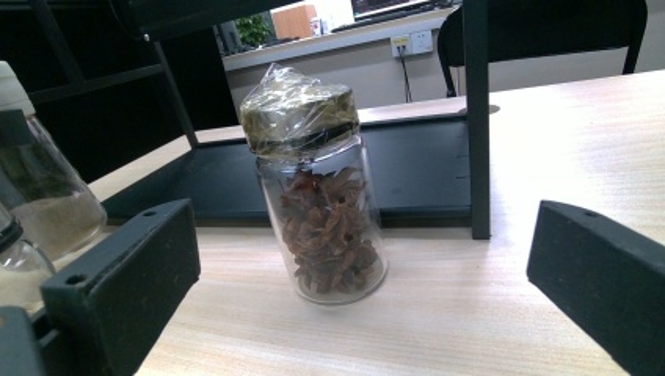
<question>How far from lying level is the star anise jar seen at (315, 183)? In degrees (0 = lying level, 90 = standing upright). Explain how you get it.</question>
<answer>Ends: lower (343, 304); upper (288, 61)
Axis, upper to lower (right, down, forward): x=0.18, y=0.90, z=0.39
Up: x=-0.21, y=-0.89, z=-0.41
Result: 88°</answer>
